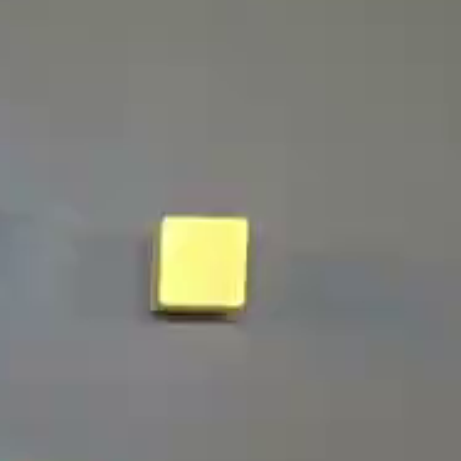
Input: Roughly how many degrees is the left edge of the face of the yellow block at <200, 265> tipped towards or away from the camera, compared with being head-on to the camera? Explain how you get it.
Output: Normal (right, down, forward): [0.13, -0.13, -0.98]
Result: Towards by 6 degrees.
